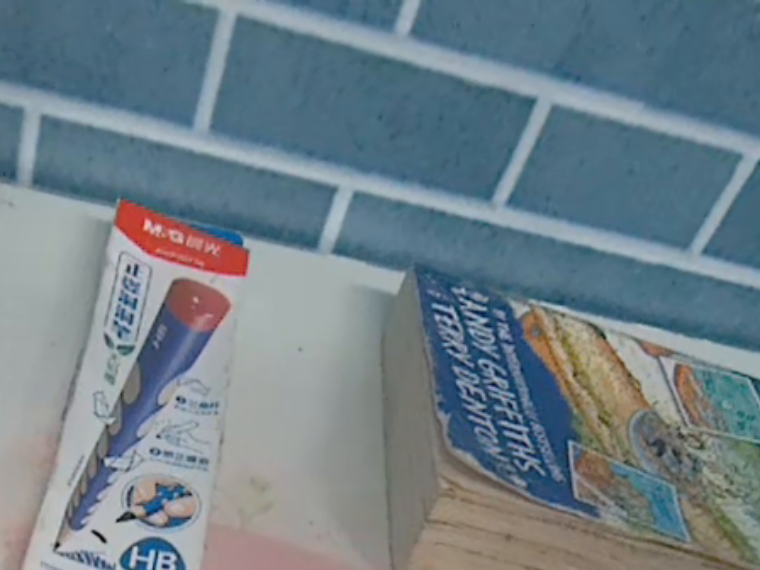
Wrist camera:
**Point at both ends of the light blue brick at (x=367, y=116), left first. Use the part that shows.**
(x=217, y=85) and (x=519, y=148)

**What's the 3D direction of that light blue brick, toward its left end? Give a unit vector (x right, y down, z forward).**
x=-0.93, y=-0.18, z=-0.33

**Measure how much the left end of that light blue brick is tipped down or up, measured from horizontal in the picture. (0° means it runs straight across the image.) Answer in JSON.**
{"direction": "up", "degrees": 12}

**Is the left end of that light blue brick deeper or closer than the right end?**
Closer.

